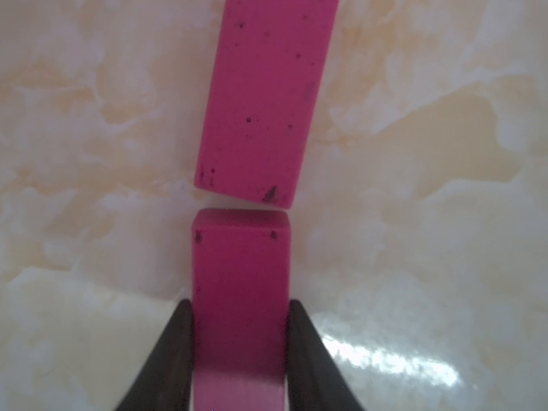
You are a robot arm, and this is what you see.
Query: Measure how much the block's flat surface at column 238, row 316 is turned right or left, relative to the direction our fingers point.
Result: 3 degrees left.
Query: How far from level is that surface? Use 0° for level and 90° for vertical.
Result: 3 degrees.
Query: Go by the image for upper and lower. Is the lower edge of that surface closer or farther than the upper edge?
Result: Farther.
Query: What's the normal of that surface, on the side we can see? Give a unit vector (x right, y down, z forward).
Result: (0.07, 0.27, -0.96)
